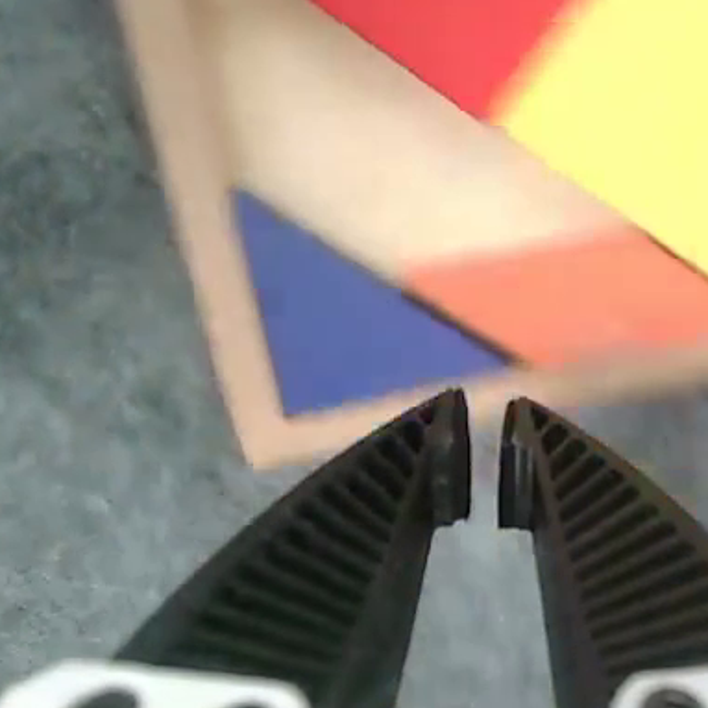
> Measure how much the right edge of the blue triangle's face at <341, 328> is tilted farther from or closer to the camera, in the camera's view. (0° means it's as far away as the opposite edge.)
closer by 5 degrees
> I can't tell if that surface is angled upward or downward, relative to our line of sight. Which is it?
down
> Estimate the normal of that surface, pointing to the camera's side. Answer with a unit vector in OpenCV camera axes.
x=-0.07, y=0.32, z=-0.95
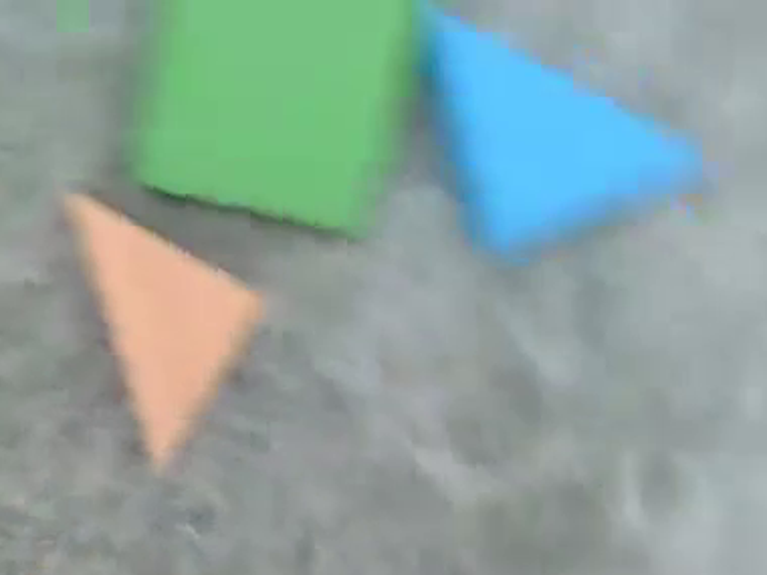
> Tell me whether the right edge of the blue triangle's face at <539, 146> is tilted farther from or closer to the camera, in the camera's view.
farther
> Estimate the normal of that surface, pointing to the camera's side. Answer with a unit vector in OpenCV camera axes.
x=0.29, y=0.20, z=-0.94
